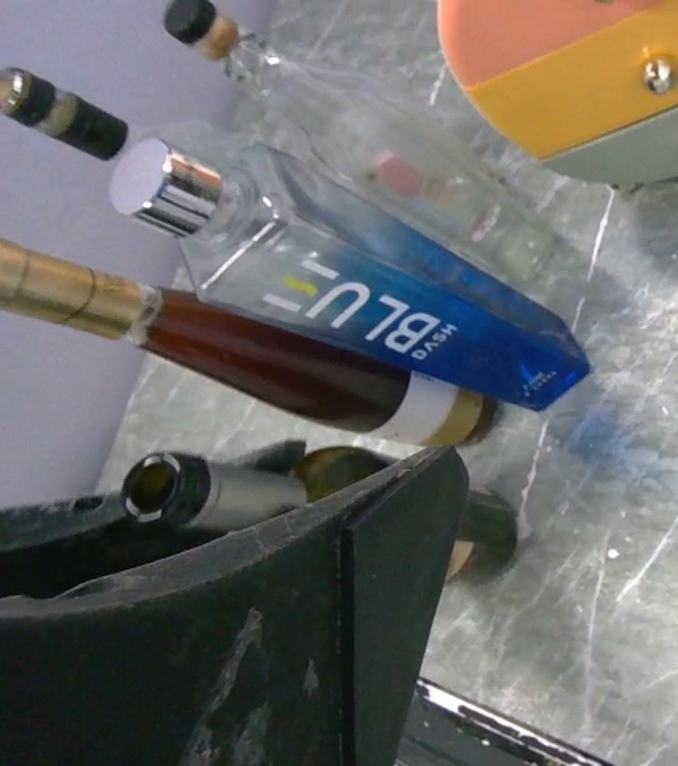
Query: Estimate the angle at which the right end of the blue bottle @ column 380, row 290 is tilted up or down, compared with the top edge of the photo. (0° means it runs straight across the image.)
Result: 24 degrees down
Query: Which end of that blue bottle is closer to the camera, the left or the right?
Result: the left end
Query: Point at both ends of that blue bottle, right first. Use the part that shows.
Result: column 584, row 380 and column 113, row 172
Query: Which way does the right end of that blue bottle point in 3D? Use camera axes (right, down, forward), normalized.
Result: x=0.75, y=0.22, z=0.63
